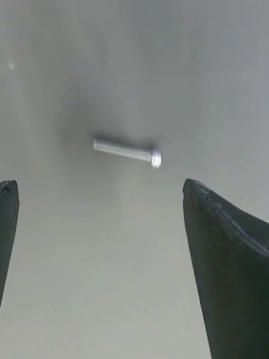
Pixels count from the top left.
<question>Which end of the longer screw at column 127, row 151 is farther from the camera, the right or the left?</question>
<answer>The right end</answer>
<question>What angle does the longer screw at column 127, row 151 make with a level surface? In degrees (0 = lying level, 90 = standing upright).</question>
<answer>0°</answer>
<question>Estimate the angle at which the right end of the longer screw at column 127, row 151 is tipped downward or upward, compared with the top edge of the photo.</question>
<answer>12° downward</answer>
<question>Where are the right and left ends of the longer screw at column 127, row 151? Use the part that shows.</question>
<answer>column 162, row 159 and column 92, row 143</answer>
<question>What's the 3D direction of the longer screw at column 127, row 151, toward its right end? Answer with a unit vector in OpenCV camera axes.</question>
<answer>x=0.95, y=0.20, z=0.24</answer>
